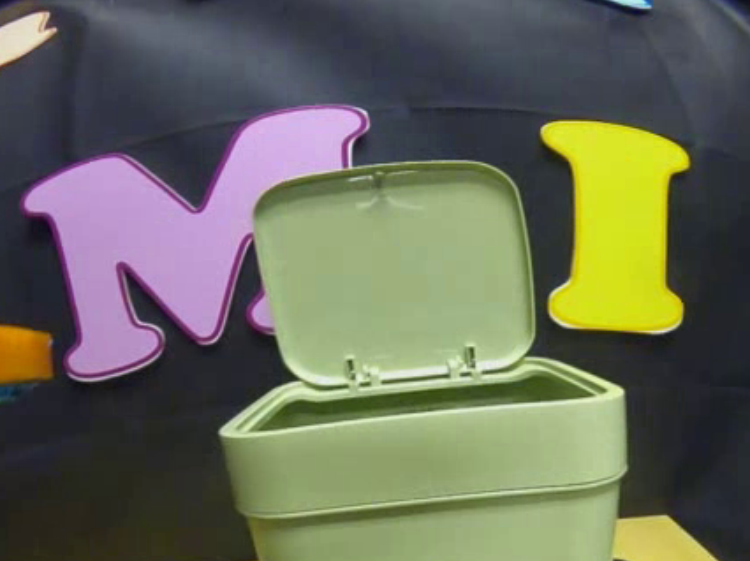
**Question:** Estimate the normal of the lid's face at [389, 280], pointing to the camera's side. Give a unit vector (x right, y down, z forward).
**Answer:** x=-0.03, y=-0.06, z=-1.00

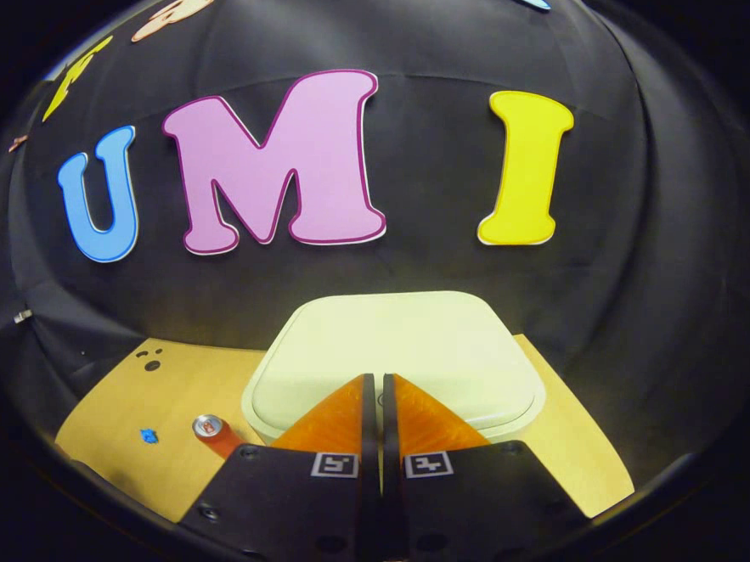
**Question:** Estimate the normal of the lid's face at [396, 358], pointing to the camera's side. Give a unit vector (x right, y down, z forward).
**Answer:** x=-0.06, y=-0.91, z=-0.40

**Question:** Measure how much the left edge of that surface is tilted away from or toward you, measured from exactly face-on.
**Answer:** 2° away.

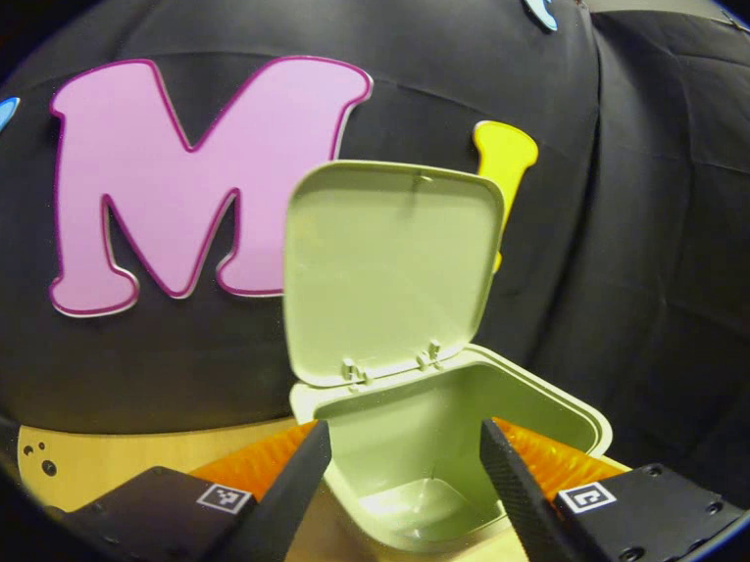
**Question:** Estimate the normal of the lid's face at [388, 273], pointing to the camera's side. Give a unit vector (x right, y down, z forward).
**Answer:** x=0.43, y=0.37, z=-0.82

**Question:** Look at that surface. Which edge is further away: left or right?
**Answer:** Right.

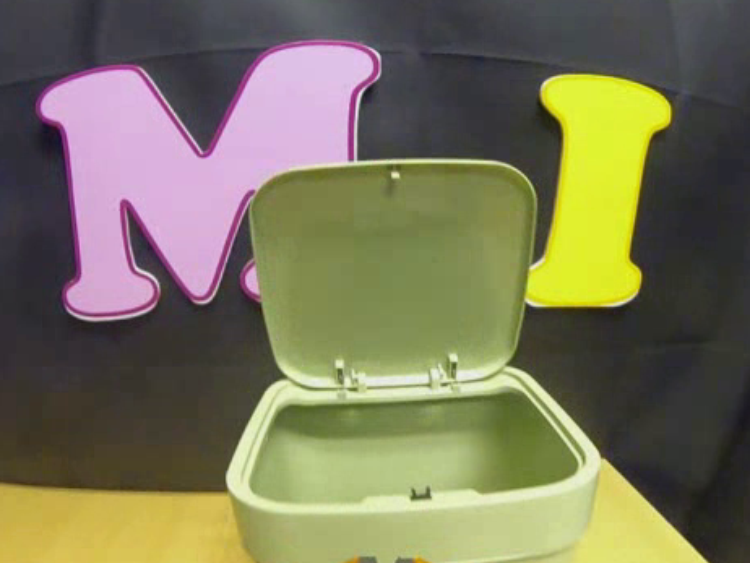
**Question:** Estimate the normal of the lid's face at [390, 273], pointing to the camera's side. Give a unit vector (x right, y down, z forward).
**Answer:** x=0.07, y=0.28, z=-0.96

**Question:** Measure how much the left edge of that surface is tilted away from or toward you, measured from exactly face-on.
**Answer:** 6° toward.

